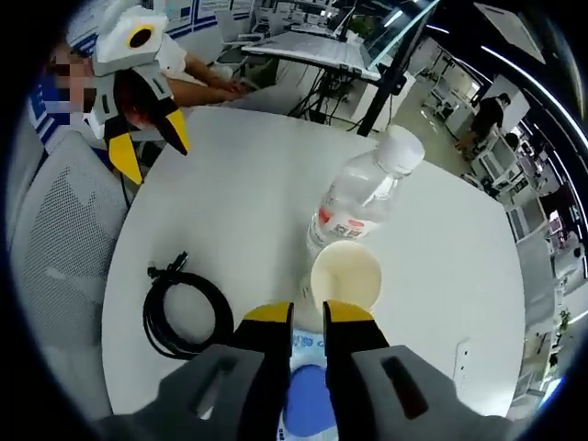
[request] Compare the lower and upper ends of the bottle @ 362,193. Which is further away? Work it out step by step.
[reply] Ends: upper 414,135; lower 307,250
Axis, lower to upper (right, down, forward): [0.33, -0.51, -0.79]
Result: the lower end
